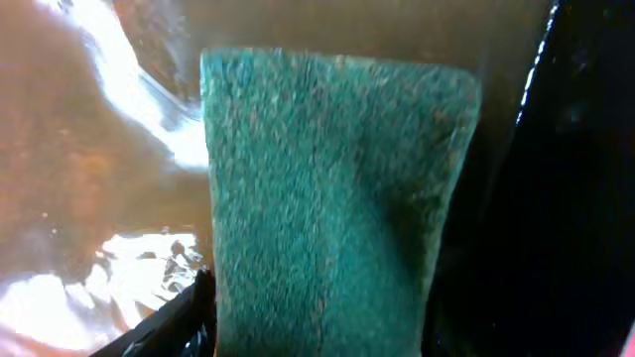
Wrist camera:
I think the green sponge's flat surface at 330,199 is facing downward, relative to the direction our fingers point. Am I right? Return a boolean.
false
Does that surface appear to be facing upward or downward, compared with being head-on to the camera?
down
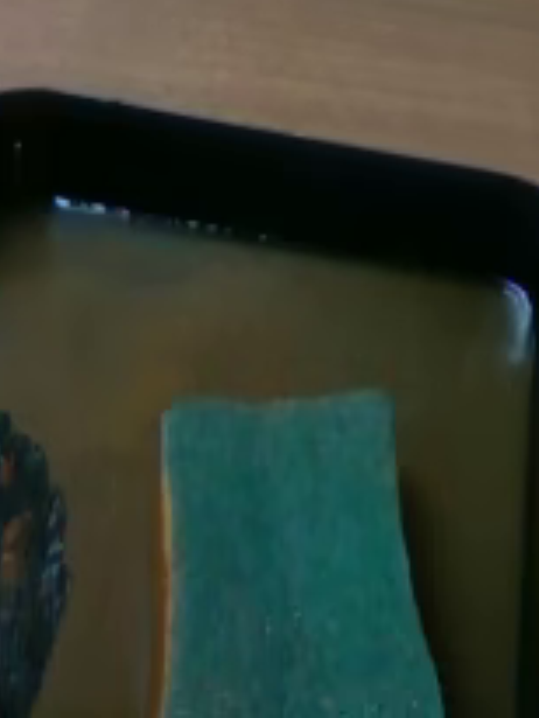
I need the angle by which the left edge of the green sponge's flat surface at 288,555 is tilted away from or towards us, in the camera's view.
towards by 4 degrees
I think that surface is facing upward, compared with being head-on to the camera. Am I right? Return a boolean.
true
